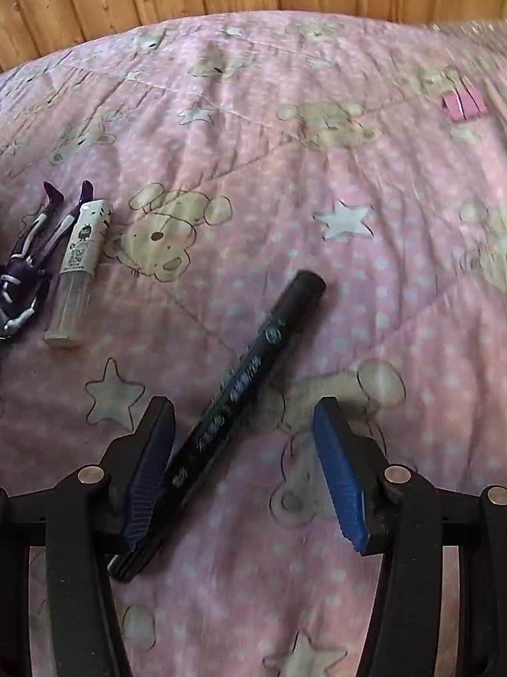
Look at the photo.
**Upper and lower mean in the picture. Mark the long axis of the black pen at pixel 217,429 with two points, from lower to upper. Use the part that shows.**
121,582 and 308,270

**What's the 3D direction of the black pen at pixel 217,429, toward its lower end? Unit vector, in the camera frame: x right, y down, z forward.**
[-0.49, 0.83, -0.26]

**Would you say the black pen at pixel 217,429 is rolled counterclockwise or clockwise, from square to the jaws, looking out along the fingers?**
CW.

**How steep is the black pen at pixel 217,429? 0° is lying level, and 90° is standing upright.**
3 degrees.

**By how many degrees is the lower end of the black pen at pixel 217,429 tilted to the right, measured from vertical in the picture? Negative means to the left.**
-31

